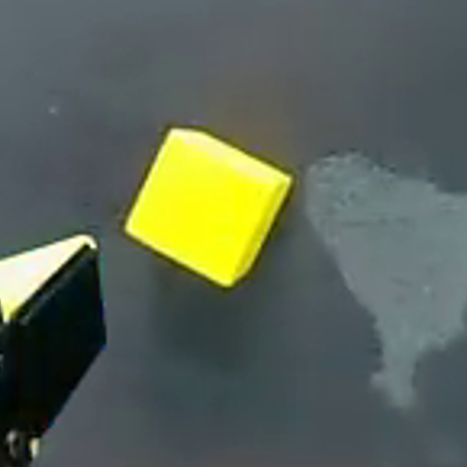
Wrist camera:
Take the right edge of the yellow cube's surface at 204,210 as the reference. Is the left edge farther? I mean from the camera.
yes

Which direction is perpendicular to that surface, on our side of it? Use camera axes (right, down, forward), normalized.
(-0.16, 0.10, -0.98)

